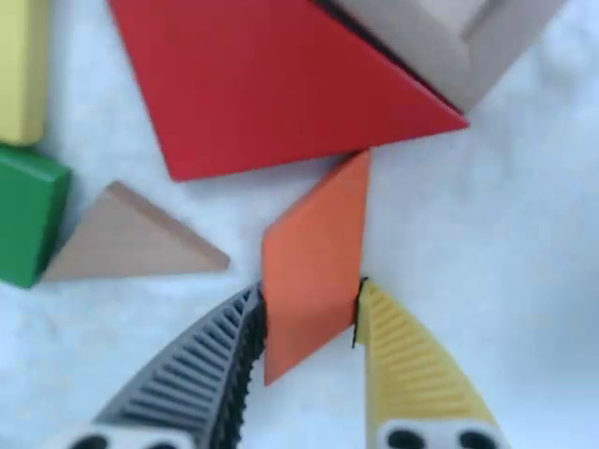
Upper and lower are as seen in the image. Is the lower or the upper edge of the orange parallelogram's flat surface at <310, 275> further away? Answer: The lower edge
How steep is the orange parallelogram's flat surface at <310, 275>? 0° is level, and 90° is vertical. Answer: 11 degrees
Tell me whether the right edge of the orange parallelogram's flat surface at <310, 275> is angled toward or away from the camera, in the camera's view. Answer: Away
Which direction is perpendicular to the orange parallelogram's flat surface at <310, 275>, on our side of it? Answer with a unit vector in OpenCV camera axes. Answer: x=0.17, y=0.42, z=-0.89
